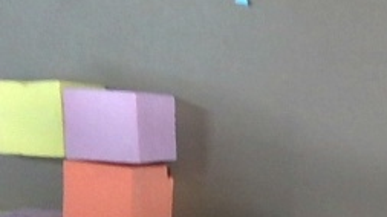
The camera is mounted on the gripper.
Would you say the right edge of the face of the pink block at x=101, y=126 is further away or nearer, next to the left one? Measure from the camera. nearer
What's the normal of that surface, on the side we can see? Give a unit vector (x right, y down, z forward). x=-0.44, y=-0.01, z=-0.90
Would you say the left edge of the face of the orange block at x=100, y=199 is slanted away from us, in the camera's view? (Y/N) Y
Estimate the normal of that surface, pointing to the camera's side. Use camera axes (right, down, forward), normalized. x=-0.45, y=-0.02, z=-0.89
